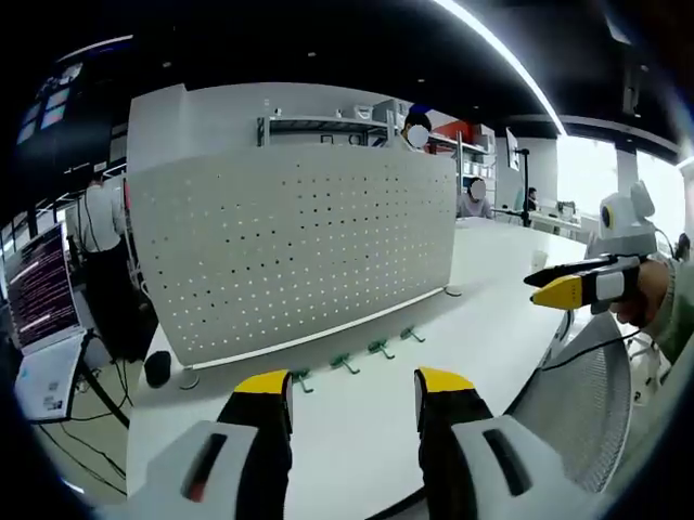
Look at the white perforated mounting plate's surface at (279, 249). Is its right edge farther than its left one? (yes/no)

yes

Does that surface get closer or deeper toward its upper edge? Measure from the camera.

closer

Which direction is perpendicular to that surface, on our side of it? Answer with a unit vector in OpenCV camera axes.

x=0.47, y=0.27, z=-0.84

